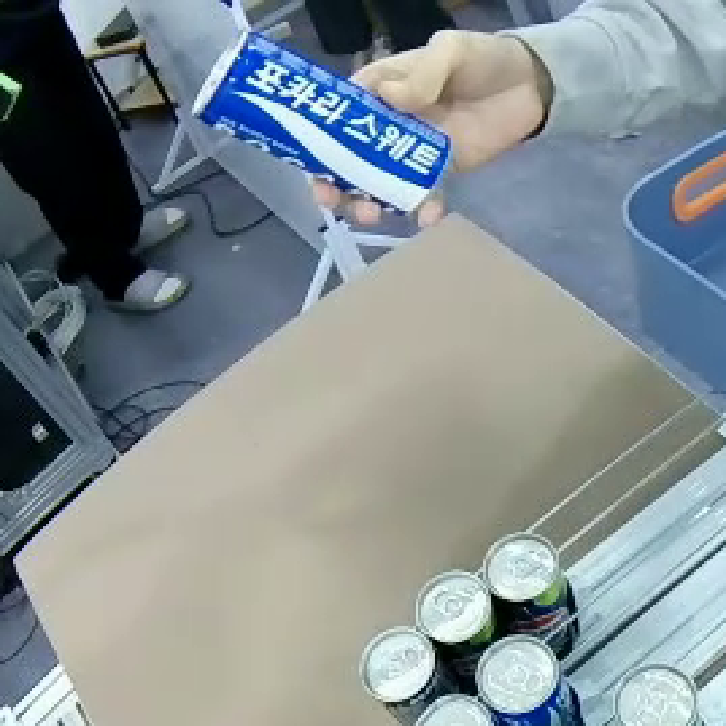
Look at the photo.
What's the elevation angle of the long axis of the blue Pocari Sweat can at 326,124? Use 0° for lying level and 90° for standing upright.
48 degrees
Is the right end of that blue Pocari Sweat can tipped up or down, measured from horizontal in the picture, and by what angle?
Down by 28 degrees
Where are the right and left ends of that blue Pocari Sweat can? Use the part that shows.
436,185 and 215,67
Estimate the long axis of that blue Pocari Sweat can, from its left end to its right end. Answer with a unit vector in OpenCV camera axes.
(0.86, 0.43, 0.27)
